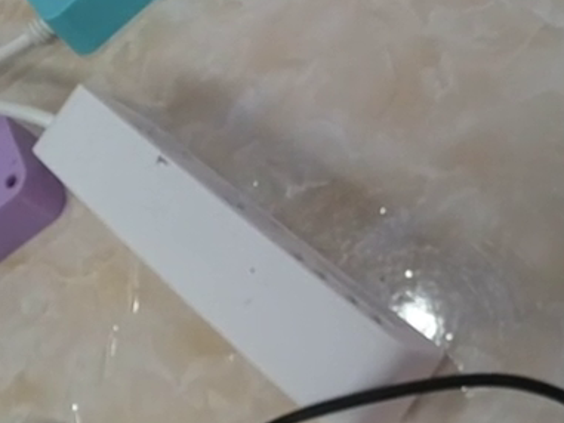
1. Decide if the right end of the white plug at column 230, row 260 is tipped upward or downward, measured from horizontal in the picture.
Down
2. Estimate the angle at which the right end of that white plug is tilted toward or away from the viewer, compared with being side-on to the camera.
31 degrees toward
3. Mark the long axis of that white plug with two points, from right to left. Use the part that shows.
column 411, row 402 and column 55, row 114
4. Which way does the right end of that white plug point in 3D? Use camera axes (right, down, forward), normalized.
(0.72, 0.52, -0.46)
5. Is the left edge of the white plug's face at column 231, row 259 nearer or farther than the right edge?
Farther
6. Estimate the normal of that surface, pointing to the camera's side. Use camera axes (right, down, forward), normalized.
(-0.39, -0.26, -0.88)
